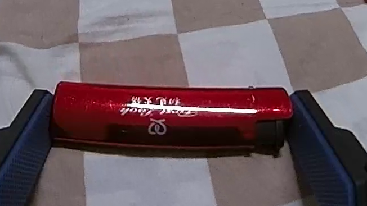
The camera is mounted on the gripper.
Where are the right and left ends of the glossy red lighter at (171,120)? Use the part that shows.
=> (292,120) and (51,110)
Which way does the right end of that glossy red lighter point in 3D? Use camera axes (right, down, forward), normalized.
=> x=1.00, y=0.04, z=0.03
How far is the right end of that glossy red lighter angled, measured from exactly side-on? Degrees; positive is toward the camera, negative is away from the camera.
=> 0
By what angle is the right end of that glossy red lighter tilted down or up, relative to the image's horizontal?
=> down by 2 degrees
